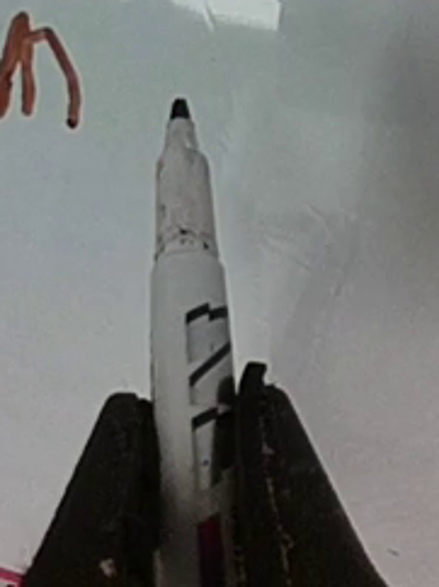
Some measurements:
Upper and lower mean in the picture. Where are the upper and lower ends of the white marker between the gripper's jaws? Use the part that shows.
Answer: [187, 100] and [194, 586]
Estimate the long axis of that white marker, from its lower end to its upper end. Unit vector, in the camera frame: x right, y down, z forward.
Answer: [-0.04, -0.76, 0.65]
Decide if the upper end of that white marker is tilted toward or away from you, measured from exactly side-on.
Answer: away
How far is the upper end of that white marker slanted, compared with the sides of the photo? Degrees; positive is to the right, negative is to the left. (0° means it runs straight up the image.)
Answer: -1
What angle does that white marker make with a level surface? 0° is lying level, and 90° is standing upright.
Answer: 17 degrees
